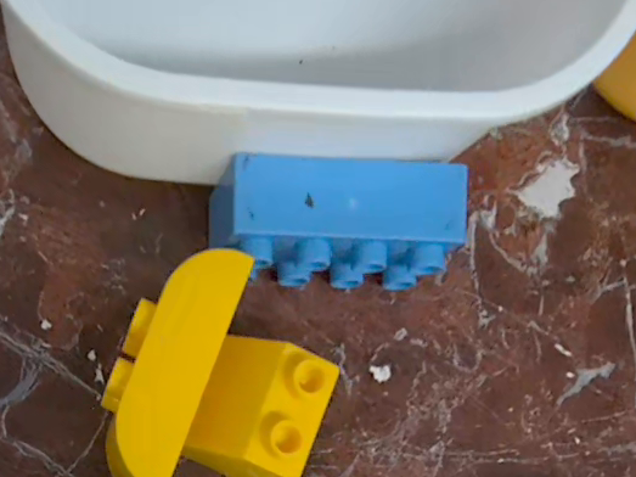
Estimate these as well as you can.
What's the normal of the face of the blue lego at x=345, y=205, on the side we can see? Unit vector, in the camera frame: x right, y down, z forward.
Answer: x=0.33, y=-0.23, z=-0.92
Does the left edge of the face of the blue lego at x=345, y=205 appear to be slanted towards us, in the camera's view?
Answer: yep
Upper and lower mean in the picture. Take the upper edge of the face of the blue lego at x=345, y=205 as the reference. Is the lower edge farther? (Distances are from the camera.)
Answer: nope
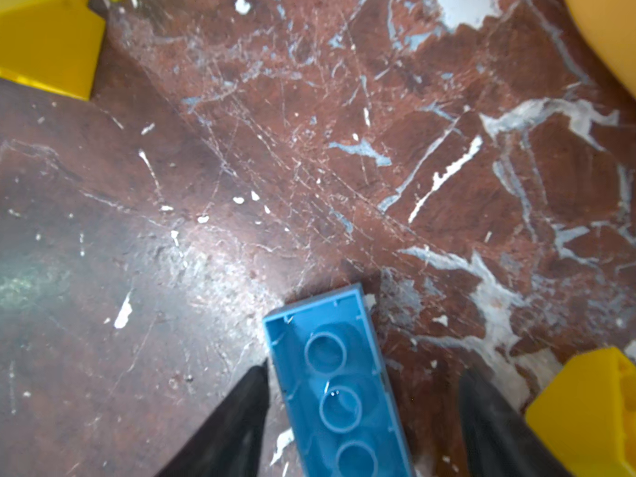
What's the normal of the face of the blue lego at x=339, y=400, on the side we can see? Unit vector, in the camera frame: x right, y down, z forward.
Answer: x=-0.27, y=0.10, z=-0.96
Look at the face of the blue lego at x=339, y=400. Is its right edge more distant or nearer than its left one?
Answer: nearer
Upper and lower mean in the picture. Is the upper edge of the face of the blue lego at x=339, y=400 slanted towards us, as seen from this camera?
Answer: yep
